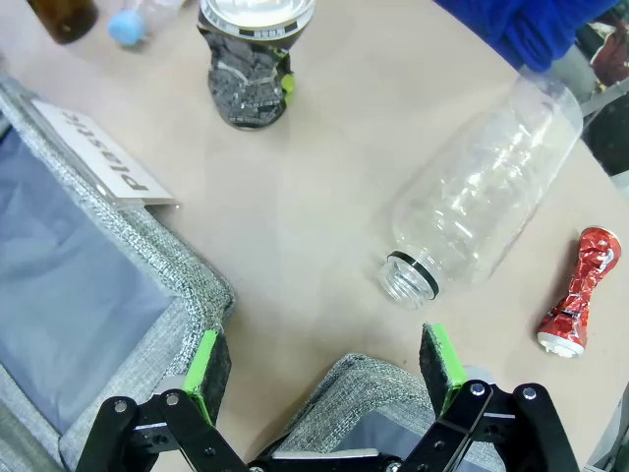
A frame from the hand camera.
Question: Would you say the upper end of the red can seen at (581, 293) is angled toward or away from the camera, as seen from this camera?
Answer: Away

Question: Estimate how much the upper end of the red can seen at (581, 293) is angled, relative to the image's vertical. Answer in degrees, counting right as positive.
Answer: 23

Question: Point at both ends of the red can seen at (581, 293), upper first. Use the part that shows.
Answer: (605, 229) and (553, 354)

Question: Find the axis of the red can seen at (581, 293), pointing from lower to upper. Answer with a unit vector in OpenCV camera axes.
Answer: x=0.60, y=-0.78, z=0.17

